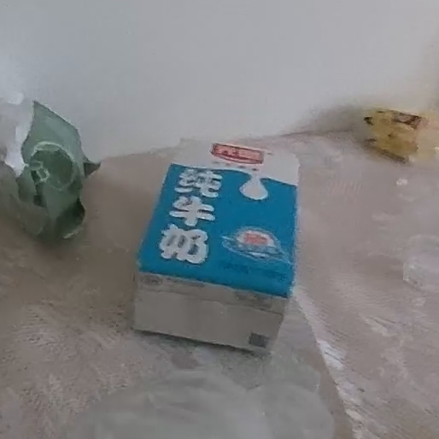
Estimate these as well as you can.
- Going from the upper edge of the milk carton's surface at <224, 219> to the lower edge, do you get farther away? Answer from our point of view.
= No
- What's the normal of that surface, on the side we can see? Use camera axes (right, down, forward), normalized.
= x=0.14, y=-0.76, z=-0.63
